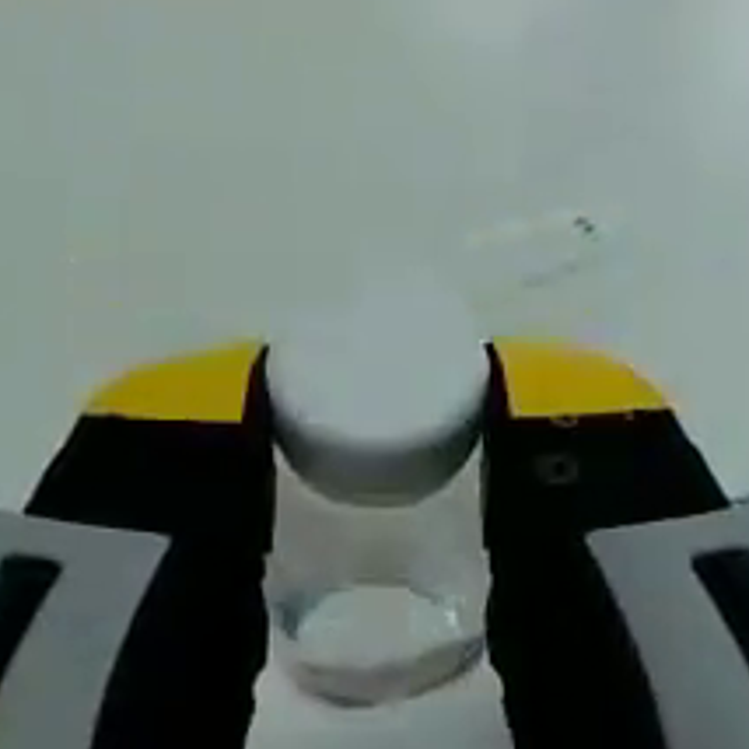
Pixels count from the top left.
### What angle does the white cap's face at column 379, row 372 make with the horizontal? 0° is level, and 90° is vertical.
9°.

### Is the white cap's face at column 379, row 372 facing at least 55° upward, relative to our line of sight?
No.

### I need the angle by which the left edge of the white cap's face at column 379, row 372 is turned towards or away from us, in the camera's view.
3° away.

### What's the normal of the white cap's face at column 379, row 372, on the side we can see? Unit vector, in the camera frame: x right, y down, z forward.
(-0.05, -0.52, -0.85)

